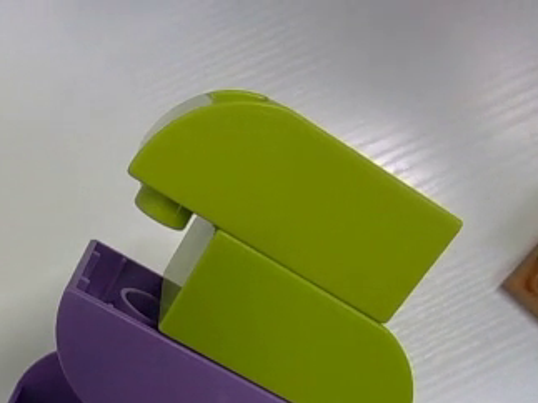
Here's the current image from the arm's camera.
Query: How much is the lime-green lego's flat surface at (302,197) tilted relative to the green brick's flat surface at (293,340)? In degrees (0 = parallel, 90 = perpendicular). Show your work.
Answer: Normal (right, down, forward): x=0.09, y=0.20, z=-0.98
Other normal: x=0.10, y=0.22, z=-0.97
Result: 2 deg
